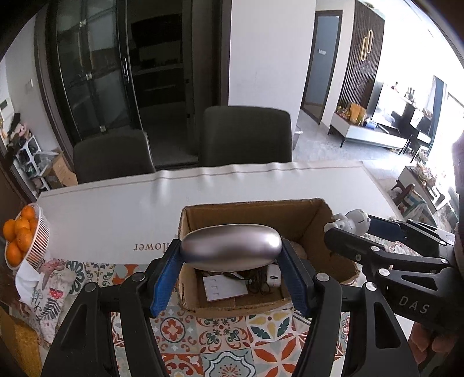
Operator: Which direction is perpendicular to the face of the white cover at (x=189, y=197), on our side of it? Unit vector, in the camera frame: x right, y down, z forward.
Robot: [0.04, -0.69, -0.72]
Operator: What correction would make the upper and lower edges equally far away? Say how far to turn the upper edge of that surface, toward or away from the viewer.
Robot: Turn it 42 deg toward the viewer
